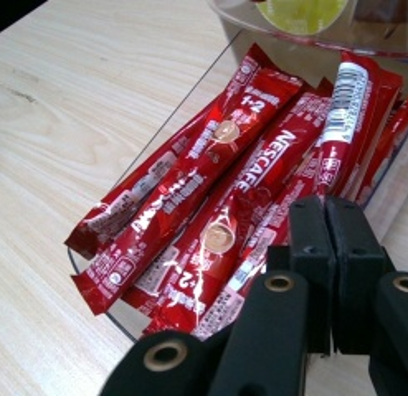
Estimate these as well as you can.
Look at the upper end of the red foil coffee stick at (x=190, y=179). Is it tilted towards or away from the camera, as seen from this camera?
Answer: Away.
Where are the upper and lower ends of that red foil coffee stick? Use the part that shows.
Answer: (x=286, y=66) and (x=84, y=305)
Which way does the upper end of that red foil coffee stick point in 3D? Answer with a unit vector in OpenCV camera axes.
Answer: x=0.62, y=-0.77, z=0.15
